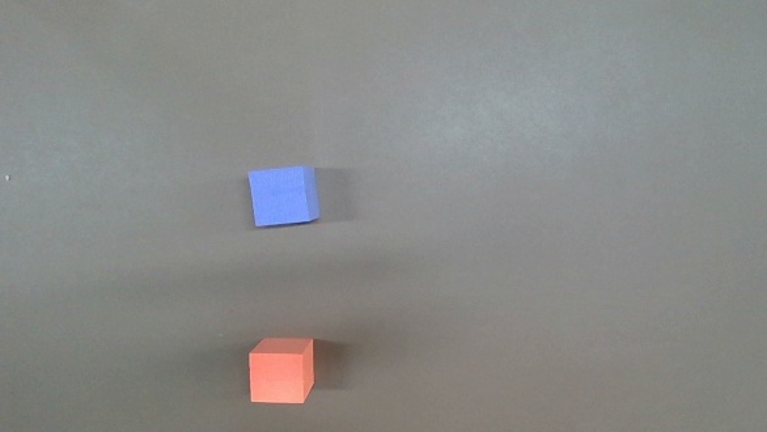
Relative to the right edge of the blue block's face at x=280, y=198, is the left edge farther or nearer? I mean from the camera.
farther
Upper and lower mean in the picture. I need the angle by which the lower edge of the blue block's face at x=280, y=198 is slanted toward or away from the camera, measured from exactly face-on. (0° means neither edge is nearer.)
away by 3 degrees
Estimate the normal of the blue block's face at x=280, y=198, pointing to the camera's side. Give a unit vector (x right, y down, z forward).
x=-0.07, y=0.08, z=-0.99
